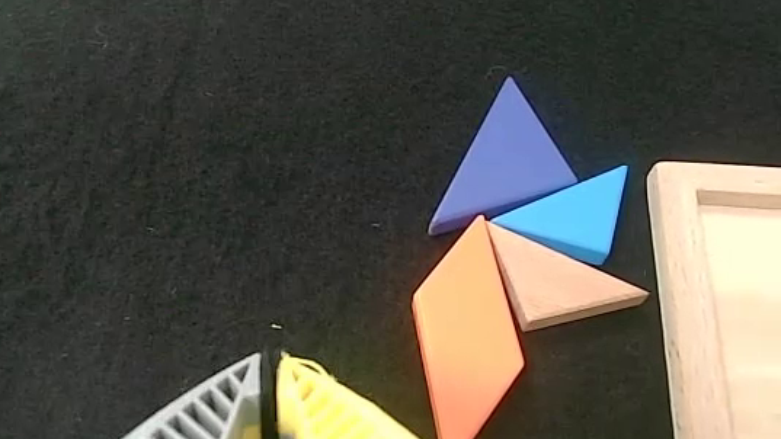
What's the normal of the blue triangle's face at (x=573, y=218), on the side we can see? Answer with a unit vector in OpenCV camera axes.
[0.02, -0.55, -0.83]
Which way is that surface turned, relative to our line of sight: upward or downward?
Upward
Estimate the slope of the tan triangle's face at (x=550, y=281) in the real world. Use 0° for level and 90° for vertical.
2°
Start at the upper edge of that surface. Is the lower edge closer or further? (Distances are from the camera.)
Closer
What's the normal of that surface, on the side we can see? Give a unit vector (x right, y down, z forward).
[0.06, -0.53, -0.85]
